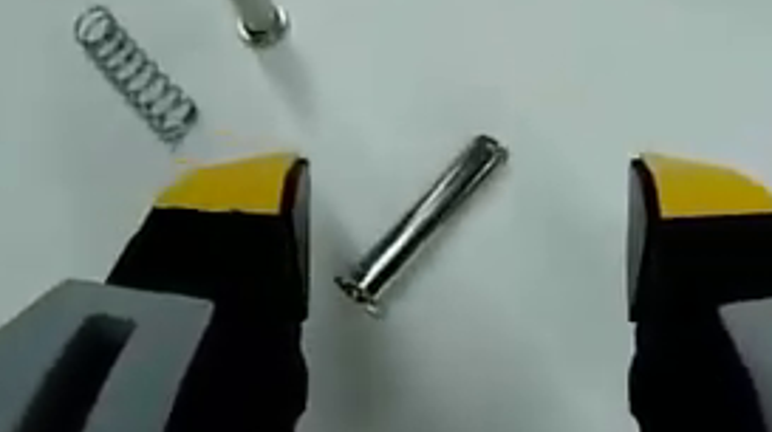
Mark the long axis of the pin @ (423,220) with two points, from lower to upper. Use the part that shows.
(349,297) and (495,140)
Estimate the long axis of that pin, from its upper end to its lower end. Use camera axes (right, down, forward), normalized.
(-0.67, 0.73, -0.10)
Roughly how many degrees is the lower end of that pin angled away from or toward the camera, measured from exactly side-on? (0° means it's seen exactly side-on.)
Toward by 8°
